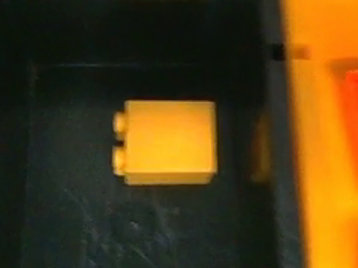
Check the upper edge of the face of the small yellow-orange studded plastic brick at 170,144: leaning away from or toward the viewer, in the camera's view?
Away.
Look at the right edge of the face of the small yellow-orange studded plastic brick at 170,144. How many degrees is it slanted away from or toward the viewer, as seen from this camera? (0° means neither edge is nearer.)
Away by 2°.
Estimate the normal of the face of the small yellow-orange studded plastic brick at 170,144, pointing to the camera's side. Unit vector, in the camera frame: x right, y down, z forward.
x=0.04, y=-0.24, z=-0.97
